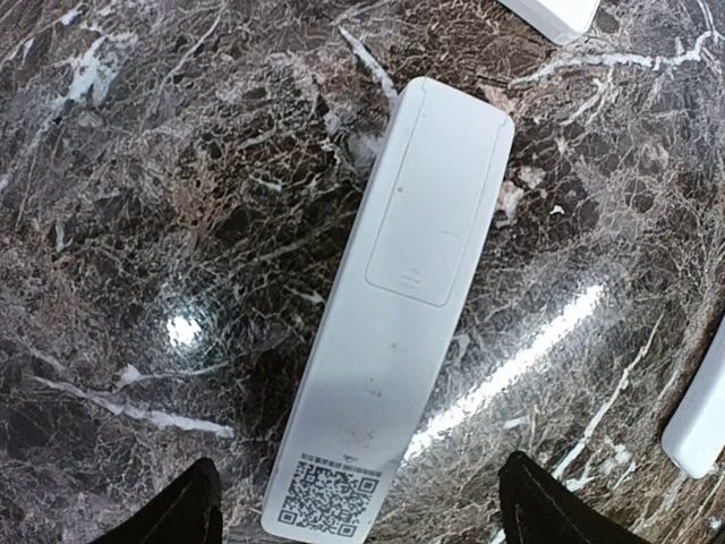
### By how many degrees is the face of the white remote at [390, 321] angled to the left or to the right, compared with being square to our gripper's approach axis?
8° right.

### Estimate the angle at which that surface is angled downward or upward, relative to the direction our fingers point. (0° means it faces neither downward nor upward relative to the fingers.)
20° up.

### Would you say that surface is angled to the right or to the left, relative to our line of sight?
Right.

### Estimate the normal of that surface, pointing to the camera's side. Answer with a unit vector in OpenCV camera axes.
(0.14, 0.07, -0.99)

